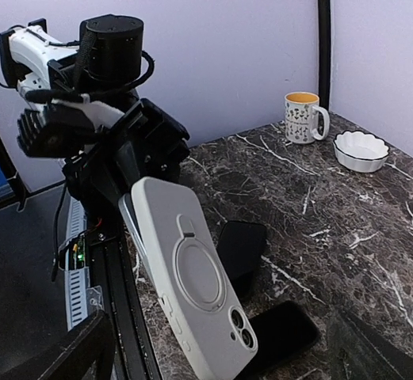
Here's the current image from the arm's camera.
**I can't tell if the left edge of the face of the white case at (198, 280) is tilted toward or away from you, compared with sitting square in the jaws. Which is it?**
toward

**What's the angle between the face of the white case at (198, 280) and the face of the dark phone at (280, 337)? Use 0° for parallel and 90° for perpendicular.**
58 degrees

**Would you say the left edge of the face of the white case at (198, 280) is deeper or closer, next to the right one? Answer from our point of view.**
closer

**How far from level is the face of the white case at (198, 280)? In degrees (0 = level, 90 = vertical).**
59 degrees

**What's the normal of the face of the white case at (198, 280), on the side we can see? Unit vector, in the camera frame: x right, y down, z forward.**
(0.77, -0.48, -0.41)

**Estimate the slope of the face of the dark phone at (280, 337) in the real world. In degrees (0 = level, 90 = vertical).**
1 degree

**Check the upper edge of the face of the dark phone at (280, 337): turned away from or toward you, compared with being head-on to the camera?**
away

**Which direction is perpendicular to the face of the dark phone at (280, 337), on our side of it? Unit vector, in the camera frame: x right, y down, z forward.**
(-0.12, -0.79, -0.61)

